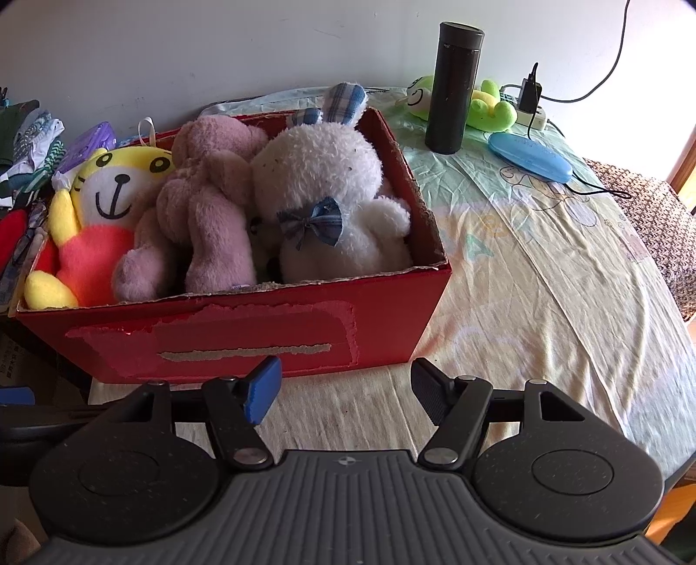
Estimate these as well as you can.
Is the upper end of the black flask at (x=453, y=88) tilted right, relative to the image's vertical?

Yes

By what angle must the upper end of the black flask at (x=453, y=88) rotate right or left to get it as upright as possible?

Turn it 1 degree right

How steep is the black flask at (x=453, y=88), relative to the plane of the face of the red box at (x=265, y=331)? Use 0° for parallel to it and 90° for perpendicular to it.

0 degrees

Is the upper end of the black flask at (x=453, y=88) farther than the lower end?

No

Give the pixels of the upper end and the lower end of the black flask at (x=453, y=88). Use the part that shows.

(x=464, y=24) and (x=440, y=154)

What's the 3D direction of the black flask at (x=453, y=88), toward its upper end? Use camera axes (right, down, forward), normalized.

x=0.00, y=-0.57, z=-0.82

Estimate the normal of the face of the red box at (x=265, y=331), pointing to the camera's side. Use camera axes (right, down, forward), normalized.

x=0.15, y=0.81, z=-0.56

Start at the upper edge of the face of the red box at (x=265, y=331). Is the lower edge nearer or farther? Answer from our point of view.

Farther

